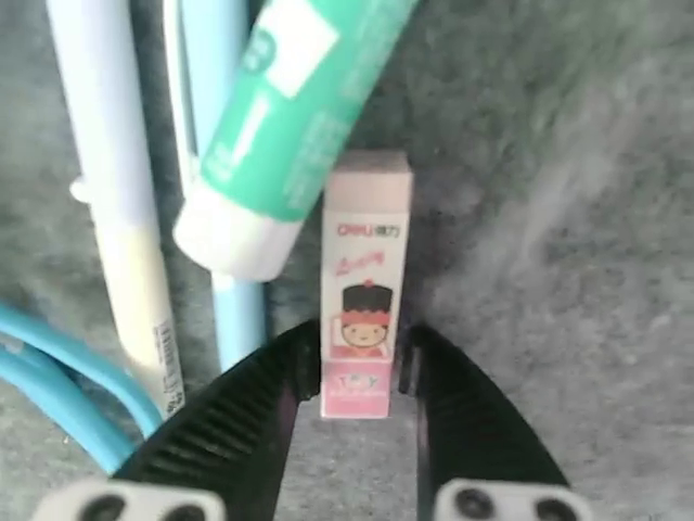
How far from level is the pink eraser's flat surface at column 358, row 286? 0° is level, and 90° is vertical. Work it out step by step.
Normal (right, down, forward): x=-0.06, y=0.52, z=-0.85
Up: x=-0.06, y=0.49, z=-0.87
Result: 2°
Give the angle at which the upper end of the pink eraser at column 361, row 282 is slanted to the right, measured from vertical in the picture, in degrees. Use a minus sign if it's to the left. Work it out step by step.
Ends: upper column 371, row 149; lower column 351, row 419
Result: 4
